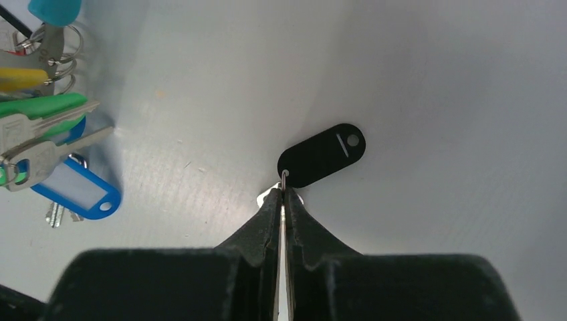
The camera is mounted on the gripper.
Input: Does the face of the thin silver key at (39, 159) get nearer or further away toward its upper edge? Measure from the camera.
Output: Nearer.
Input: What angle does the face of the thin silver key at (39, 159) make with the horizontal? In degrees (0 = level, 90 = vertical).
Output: 88 degrees.
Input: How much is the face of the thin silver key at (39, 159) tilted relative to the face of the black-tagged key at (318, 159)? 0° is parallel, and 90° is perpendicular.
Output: 90 degrees.
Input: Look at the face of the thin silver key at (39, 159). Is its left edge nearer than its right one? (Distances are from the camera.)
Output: Yes.
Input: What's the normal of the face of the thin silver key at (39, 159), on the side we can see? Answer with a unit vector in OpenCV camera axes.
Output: [0.89, 0.46, 0.00]
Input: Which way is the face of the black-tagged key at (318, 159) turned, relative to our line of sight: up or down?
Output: Down.
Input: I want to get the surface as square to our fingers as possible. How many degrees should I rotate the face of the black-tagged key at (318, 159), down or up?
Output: Turn it down by 40 degrees.
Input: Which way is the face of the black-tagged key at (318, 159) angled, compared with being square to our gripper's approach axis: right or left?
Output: Left.
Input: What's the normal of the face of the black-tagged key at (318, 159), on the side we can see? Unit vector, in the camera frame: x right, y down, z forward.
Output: [-0.11, 0.19, -0.98]
